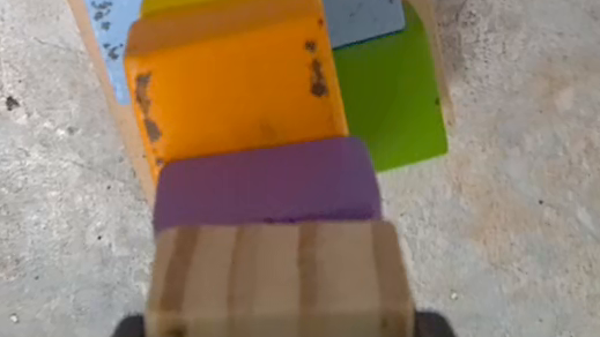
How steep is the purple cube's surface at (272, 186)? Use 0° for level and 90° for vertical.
88 degrees.

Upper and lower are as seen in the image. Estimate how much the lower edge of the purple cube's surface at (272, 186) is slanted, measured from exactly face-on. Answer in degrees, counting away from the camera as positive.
-52

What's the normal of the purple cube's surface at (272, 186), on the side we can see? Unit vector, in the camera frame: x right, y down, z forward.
(-0.07, -0.80, -0.60)

